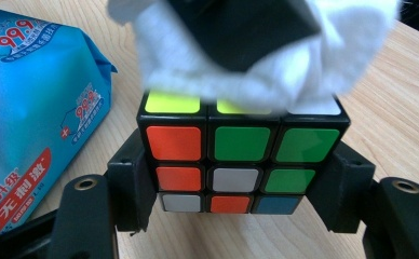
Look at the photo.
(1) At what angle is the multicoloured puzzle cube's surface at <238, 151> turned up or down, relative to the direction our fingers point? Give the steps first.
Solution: Normal (right, down, forward): (0.00, 0.69, -0.72)
Fingers: (-0.02, -0.31, 0.95)
Result: down by 26°
